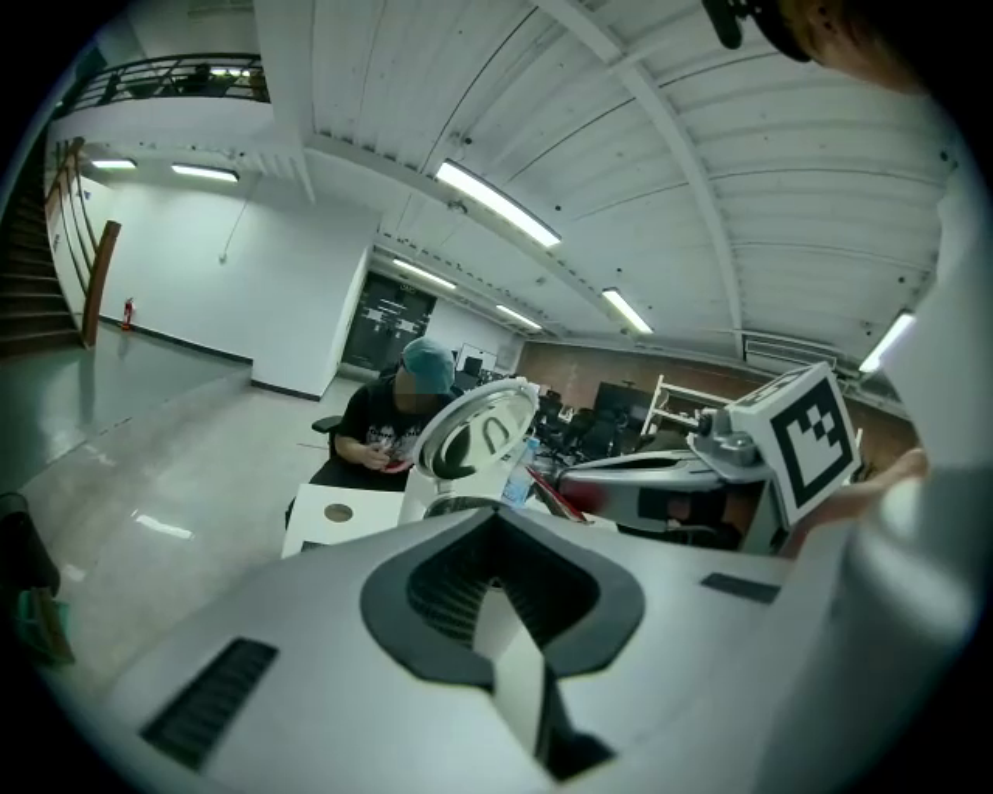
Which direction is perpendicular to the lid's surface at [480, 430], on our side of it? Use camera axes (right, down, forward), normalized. (0.58, 0.61, -0.54)
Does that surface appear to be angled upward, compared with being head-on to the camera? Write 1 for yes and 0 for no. 0
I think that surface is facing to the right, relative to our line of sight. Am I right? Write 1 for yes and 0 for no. 1
